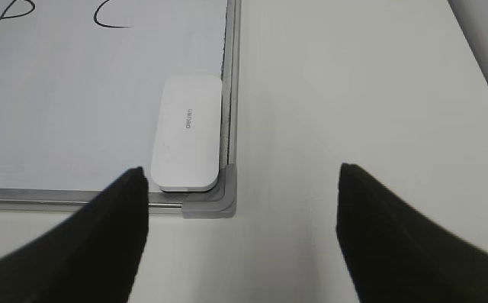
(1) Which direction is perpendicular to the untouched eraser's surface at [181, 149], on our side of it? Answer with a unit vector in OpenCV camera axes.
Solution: x=-0.01, y=-0.58, z=-0.81
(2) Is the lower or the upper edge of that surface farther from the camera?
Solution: Upper
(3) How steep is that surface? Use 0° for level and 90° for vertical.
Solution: 5°
